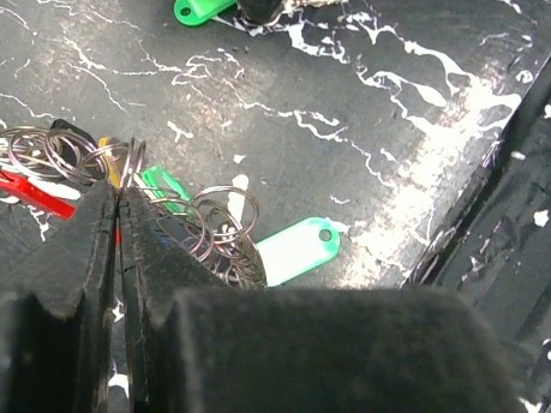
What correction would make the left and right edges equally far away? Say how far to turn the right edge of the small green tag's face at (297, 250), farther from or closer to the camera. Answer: Turn it closer to the camera by 5°
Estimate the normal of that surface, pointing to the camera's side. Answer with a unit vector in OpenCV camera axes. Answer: x=0.04, y=-0.15, z=-0.99
